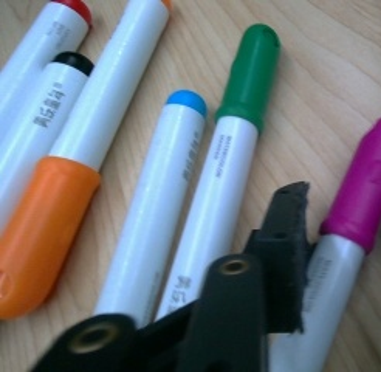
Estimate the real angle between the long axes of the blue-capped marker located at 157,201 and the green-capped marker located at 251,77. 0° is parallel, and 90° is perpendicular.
2 degrees
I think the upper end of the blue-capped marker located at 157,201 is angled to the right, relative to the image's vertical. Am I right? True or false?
True
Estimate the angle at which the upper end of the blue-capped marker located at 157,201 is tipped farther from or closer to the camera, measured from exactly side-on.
17 degrees farther
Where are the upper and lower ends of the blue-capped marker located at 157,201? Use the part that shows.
191,91 and 119,324
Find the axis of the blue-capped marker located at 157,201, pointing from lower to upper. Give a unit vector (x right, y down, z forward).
(0.23, -0.91, 0.33)
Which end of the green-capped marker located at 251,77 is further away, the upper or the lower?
Upper
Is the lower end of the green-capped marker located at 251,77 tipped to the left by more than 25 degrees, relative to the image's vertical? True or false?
False
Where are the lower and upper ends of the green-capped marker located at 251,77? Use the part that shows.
238,126 and 265,25
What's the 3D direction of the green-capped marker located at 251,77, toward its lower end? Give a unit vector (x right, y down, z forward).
(-0.25, 0.90, -0.36)
